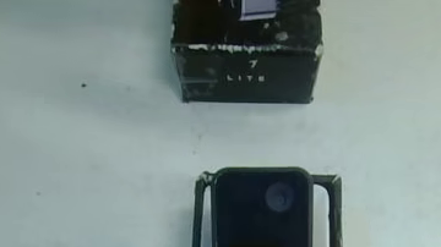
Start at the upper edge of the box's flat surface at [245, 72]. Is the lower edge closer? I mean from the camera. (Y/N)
N
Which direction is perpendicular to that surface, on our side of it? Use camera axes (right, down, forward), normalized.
[-0.03, 0.75, -0.66]
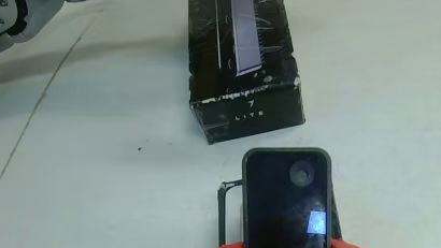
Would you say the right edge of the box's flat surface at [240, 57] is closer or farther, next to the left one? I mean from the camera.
Closer.
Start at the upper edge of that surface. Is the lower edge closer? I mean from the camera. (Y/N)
Y
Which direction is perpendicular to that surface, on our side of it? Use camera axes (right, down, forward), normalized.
[-0.29, -0.70, -0.65]
